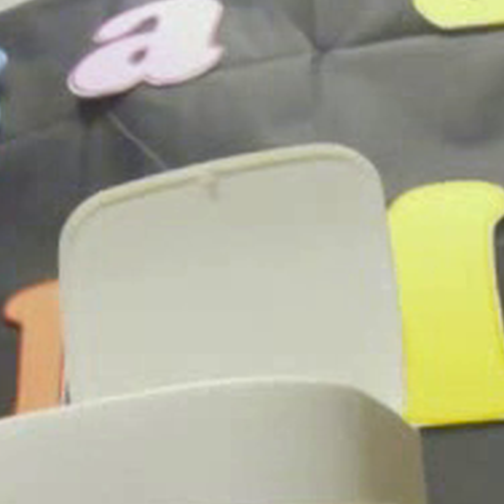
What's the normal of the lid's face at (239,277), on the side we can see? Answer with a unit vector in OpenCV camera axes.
(-0.34, -0.30, -0.89)
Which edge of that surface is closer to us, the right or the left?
right
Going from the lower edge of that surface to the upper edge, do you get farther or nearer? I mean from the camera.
farther
